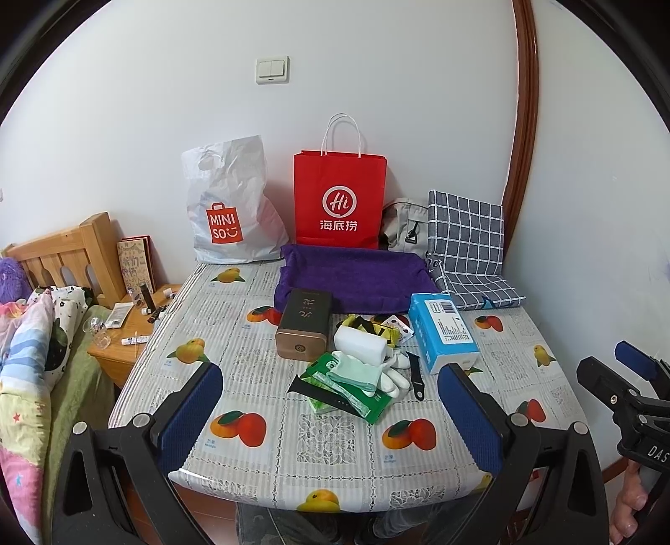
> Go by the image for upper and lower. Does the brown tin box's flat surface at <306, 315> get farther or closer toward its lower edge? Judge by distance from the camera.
Closer.
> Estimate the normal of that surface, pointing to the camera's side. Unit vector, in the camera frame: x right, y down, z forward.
(0.05, -0.83, -0.55)
